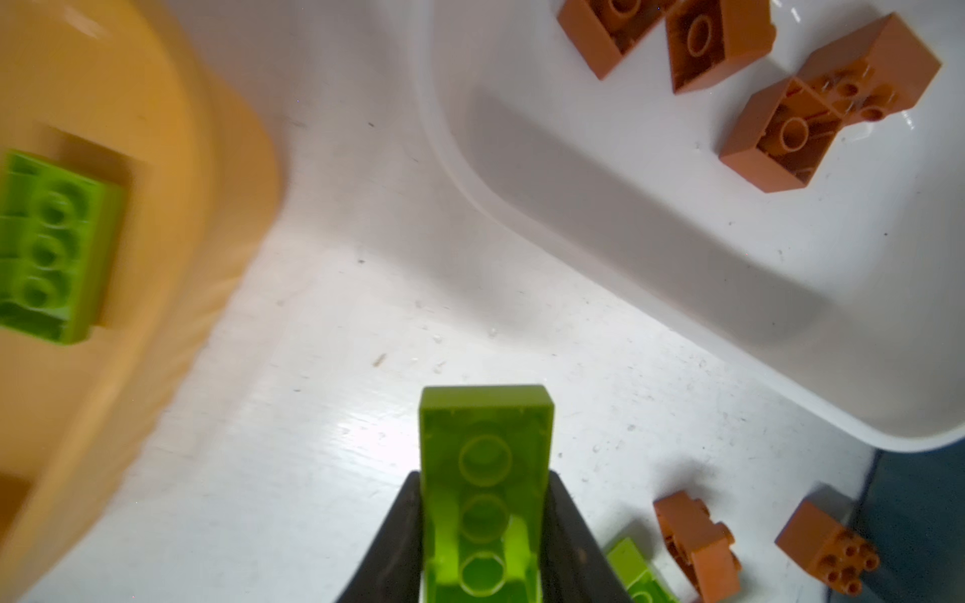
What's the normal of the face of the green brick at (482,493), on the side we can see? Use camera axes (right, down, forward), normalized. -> [0.09, 0.15, -0.99]
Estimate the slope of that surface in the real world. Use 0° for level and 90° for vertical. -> 2 deg
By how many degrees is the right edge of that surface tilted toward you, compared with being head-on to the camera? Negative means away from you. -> -6
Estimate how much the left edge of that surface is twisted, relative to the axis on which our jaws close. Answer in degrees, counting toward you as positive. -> 4
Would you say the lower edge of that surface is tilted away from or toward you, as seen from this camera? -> away
